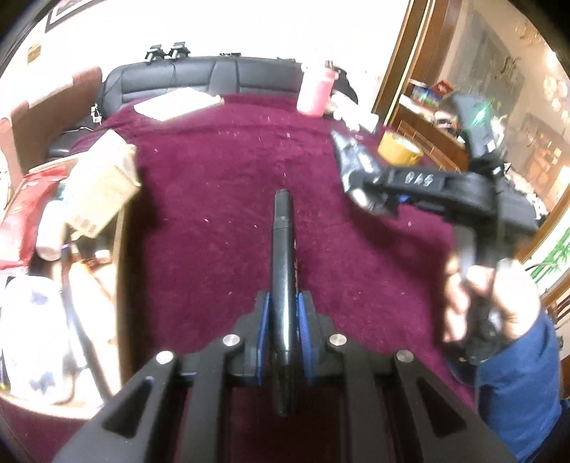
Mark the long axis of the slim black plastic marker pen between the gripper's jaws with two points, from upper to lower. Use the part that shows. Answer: (282, 189) and (287, 415)
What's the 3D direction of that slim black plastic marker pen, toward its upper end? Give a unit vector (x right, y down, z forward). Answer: [-0.02, -0.78, 0.63]
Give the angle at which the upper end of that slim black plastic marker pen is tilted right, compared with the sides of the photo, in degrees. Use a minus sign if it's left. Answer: -1
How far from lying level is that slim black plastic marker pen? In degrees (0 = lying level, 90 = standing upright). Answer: 4 deg
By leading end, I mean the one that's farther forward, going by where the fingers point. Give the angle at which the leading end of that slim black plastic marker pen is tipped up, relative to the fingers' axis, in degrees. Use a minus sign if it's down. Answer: 38
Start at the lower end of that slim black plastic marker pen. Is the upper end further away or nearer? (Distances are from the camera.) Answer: further away
